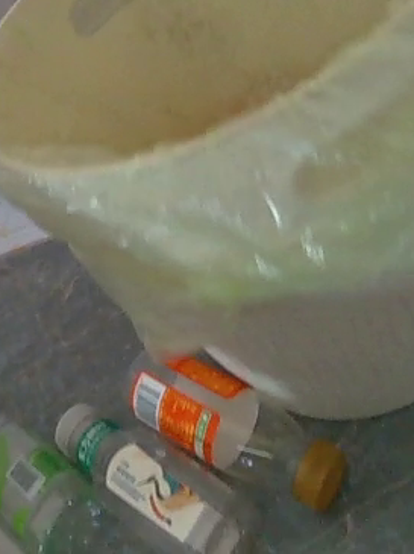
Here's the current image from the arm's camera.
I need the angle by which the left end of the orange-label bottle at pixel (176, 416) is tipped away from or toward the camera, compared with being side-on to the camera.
30 degrees away from the camera
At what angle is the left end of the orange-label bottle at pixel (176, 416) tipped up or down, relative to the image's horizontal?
32 degrees up
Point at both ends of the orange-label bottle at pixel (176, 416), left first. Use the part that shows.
(131, 388) and (222, 445)
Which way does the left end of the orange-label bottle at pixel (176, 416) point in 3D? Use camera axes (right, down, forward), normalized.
x=-0.78, y=-0.31, z=0.54
